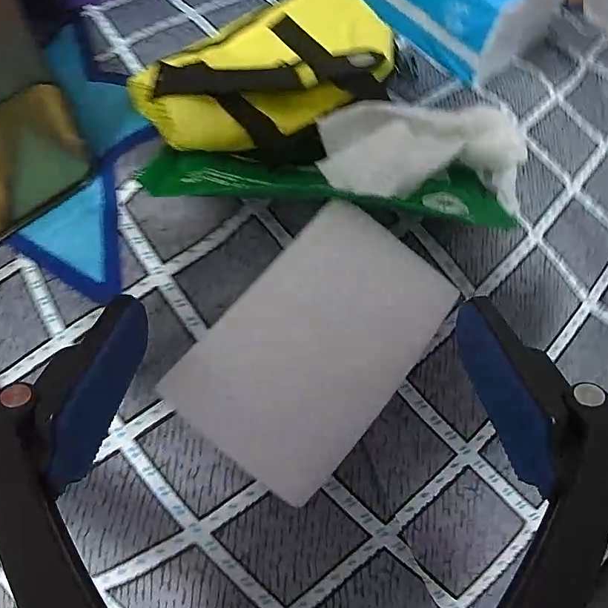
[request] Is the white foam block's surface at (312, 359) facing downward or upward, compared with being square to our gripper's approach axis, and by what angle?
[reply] up by 43°
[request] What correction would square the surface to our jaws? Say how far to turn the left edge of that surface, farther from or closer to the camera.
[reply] turn it farther from the camera by 2°
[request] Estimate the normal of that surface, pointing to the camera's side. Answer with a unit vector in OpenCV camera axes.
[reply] x=0.05, y=-0.21, z=-0.98
